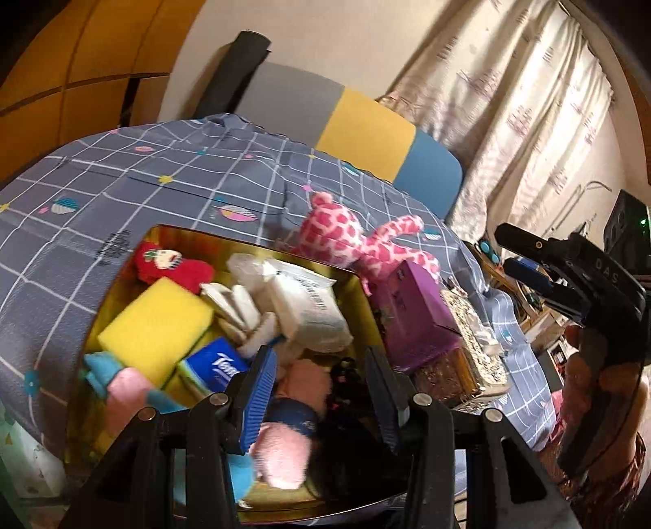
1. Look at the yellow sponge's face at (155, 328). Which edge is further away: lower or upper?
the upper edge
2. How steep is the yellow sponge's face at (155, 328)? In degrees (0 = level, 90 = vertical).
5°
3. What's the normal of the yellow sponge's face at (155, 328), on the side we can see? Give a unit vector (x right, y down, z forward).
x=0.49, y=-0.69, z=-0.53
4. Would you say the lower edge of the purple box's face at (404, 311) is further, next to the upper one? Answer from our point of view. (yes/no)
no
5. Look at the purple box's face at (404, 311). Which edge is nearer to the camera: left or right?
the right edge
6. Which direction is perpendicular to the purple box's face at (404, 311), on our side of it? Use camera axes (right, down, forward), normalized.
x=-0.85, y=-0.36, z=-0.38
